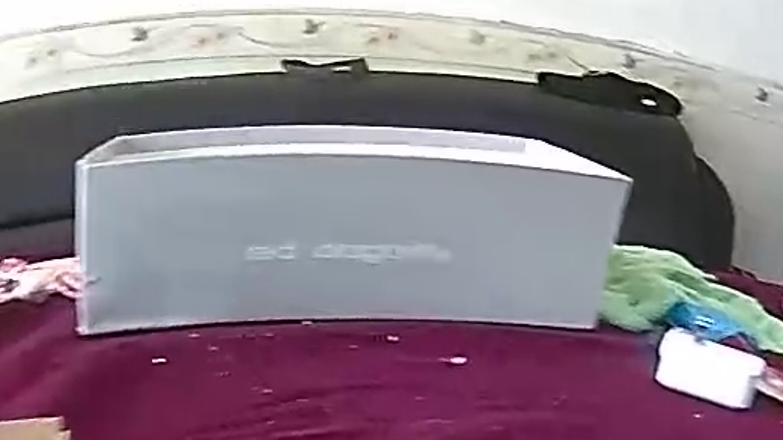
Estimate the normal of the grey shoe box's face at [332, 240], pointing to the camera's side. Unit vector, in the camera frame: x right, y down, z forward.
(0.15, 0.21, -0.97)
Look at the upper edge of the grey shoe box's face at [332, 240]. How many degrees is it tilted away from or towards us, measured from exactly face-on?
13 deg towards
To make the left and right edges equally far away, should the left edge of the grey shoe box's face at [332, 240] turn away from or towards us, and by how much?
turn it 6 deg away from us
